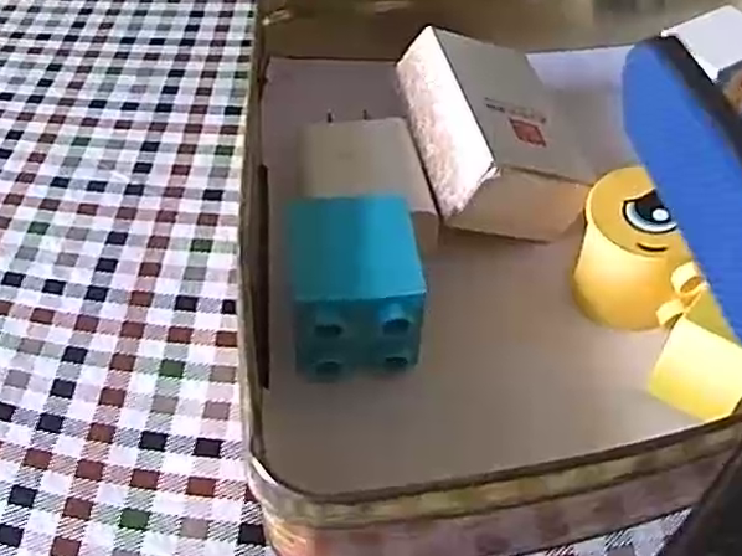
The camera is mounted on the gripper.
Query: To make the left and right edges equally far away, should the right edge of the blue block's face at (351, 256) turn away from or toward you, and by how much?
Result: turn it toward me by 1°
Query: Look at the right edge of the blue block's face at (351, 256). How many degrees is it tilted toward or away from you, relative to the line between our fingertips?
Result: toward me by 2°
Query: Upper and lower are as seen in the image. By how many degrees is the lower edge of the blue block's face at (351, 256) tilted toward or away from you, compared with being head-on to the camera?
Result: toward me by 43°
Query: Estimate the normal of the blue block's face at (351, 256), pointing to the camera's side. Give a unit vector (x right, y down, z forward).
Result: x=0.02, y=-0.66, z=-0.75
